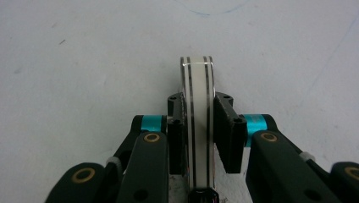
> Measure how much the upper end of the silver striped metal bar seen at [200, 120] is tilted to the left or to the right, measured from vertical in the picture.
2 deg to the left
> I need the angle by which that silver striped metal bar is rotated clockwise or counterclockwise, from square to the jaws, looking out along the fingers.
3 deg counterclockwise
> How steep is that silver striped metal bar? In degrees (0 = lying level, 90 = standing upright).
19 deg
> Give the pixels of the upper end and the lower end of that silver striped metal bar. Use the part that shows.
[198, 56] and [202, 189]
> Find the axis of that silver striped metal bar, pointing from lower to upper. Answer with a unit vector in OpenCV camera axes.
x=-0.04, y=-1.00, z=-0.07
